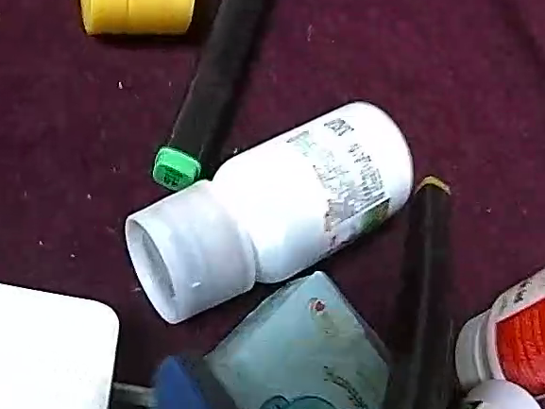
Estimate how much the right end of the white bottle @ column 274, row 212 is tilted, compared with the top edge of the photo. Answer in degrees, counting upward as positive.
28
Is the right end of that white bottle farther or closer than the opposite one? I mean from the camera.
farther
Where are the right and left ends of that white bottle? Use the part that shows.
column 404, row 138 and column 139, row 280
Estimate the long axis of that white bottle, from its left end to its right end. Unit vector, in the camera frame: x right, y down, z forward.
x=0.81, y=-0.41, z=0.41
